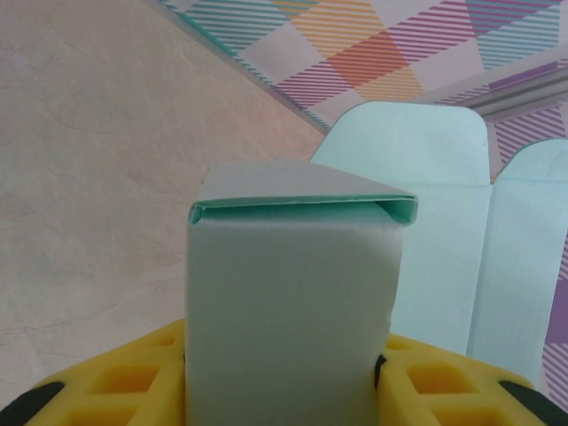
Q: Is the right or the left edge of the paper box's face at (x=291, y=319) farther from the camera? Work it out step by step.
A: Normal (right, down, forward): [0.12, 0.19, -0.98]
Result: Right
